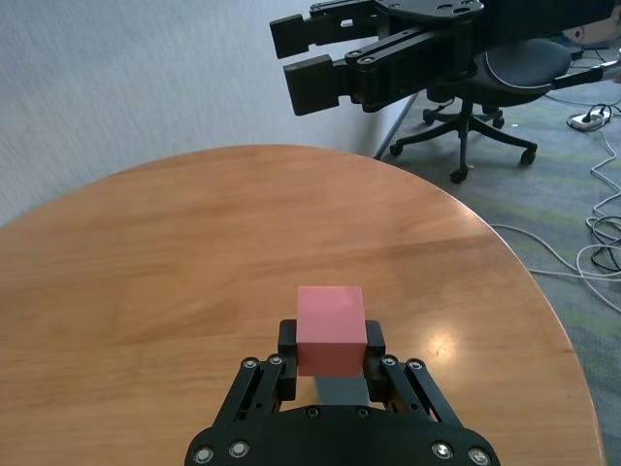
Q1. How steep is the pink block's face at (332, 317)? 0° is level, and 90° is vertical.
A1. 7°

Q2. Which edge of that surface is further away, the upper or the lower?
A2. the upper edge

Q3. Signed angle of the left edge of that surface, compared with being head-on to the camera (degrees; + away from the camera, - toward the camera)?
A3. -4

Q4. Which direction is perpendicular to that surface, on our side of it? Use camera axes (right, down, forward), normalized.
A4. (0.01, -0.74, -0.67)

